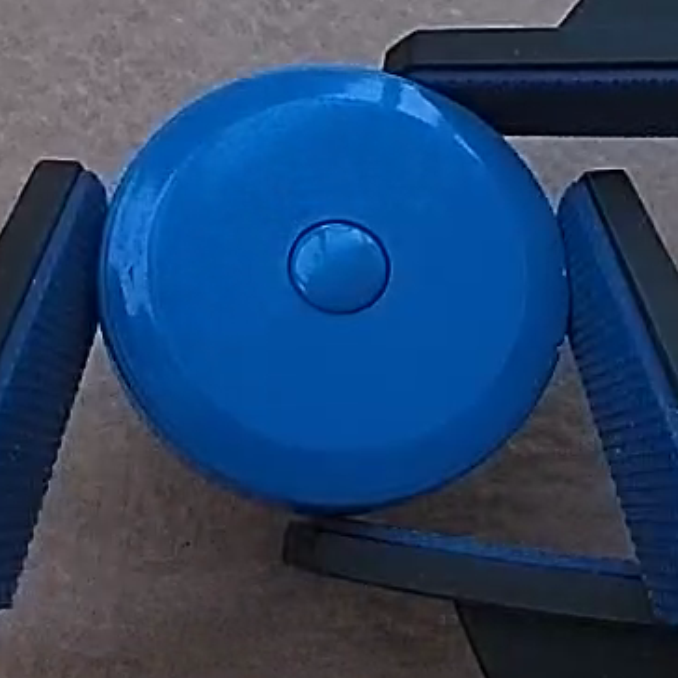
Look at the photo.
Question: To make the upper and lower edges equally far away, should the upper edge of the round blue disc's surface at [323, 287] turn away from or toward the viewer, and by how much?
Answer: turn it toward the viewer by 11 deg

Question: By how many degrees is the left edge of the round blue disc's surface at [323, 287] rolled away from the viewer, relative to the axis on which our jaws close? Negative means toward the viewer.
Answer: -4

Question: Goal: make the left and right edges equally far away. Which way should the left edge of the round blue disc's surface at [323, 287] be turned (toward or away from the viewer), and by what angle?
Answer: turn it away from the viewer by 4 deg

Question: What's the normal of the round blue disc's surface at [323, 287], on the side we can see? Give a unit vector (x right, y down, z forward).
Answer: (0.09, -0.15, -0.98)

